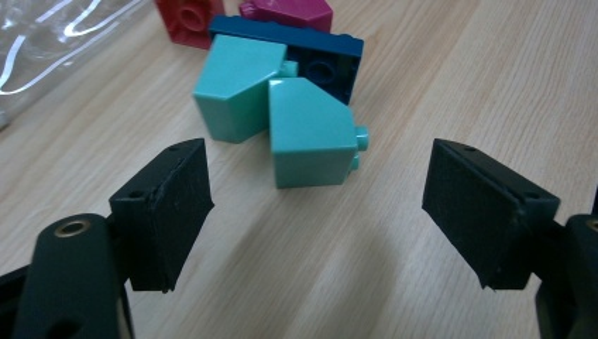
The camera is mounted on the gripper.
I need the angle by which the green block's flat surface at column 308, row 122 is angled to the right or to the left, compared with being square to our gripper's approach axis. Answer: 3 degrees right
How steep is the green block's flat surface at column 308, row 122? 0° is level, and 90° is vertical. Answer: 1 degree
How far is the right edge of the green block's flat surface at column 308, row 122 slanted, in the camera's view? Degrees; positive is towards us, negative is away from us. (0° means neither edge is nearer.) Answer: -5
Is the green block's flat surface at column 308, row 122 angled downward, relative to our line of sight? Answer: No
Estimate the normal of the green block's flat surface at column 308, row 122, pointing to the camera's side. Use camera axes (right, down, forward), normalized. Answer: [0.04, -0.43, -0.90]
